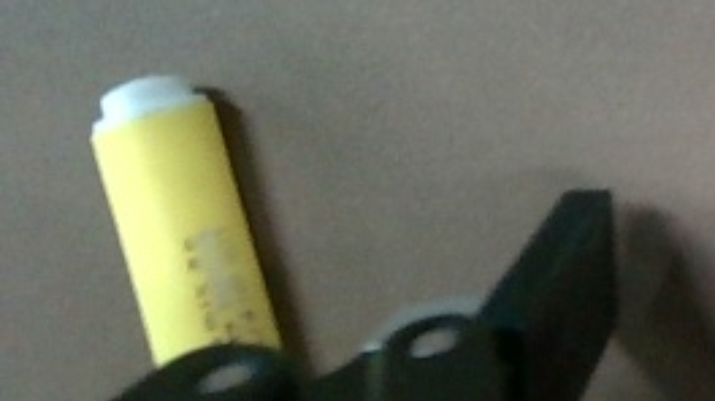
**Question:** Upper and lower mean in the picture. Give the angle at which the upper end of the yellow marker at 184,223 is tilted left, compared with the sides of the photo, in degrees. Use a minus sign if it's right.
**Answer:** 17

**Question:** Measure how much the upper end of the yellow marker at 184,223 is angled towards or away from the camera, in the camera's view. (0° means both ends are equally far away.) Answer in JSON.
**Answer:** {"direction": "away", "degrees": 2}

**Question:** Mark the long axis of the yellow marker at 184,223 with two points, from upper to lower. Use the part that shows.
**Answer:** 139,79 and 231,370

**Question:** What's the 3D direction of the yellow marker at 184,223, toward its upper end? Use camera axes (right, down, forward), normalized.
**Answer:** [-0.34, -0.94, 0.01]

